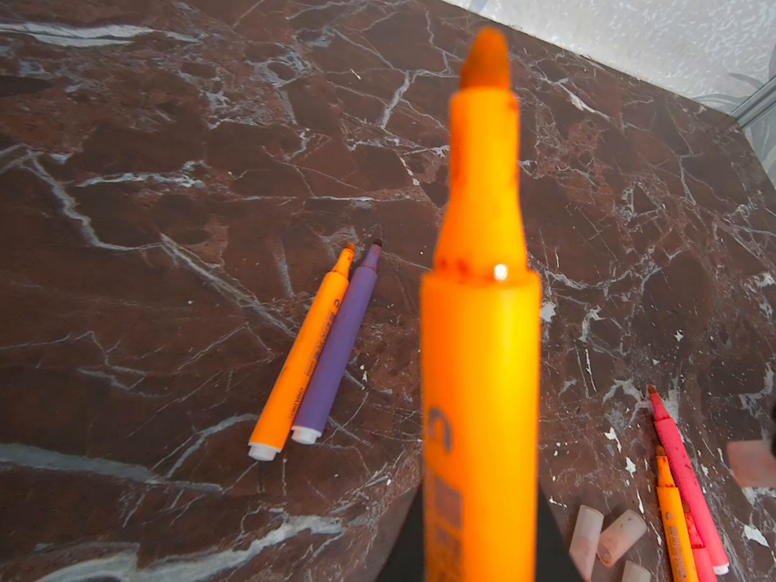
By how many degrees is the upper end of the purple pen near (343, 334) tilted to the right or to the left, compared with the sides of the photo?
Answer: to the right by 21 deg
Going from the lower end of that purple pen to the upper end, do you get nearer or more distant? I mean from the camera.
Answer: more distant
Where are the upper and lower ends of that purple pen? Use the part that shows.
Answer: (379, 240) and (301, 443)
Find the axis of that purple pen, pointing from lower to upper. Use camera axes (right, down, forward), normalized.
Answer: [0.29, -0.85, 0.43]
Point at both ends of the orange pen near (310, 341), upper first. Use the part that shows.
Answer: (354, 244) and (257, 459)
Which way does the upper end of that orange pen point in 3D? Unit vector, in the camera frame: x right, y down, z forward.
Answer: [0.31, -0.85, 0.43]
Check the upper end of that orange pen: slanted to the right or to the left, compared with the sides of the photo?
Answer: to the right
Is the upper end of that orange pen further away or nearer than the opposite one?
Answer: further away
